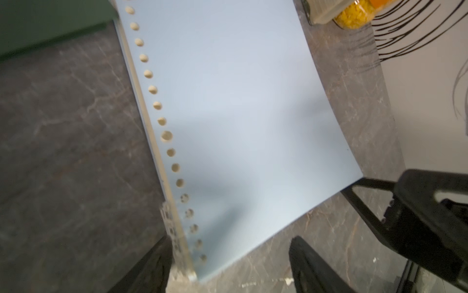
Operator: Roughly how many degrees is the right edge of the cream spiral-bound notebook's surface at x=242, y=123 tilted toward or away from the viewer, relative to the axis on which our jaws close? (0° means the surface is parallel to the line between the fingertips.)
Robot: 29° away
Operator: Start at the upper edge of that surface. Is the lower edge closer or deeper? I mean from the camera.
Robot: closer
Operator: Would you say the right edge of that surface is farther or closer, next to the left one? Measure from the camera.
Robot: farther
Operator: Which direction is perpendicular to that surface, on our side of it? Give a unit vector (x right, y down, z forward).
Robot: [0.49, -0.16, -0.86]
